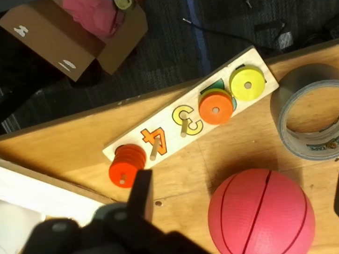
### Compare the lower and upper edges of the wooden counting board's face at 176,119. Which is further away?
Lower.

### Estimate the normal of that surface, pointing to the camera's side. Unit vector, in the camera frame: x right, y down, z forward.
[-0.08, 0.47, -0.88]

